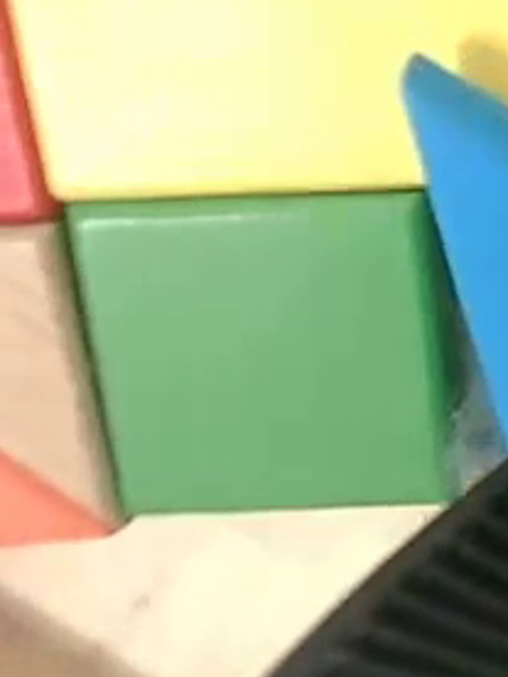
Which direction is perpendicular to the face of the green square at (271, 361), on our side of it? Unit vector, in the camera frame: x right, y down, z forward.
x=-0.34, y=0.37, z=-0.86
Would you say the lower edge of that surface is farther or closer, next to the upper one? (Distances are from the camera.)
Farther
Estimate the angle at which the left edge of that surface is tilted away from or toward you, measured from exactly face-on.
Away by 21 degrees
